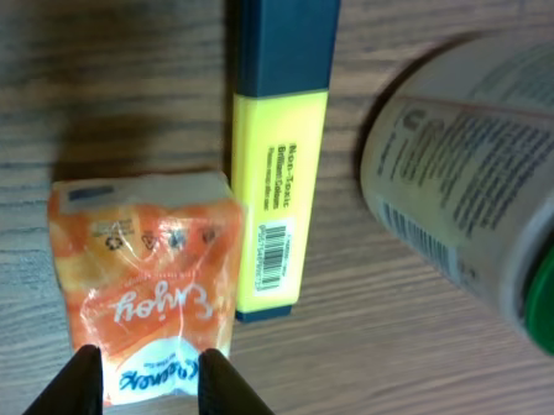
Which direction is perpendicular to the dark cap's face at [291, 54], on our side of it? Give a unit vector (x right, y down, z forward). [0.40, 0.44, -0.80]
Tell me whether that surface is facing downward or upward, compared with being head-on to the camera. down
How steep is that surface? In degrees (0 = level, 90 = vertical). 2 deg
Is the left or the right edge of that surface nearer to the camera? left
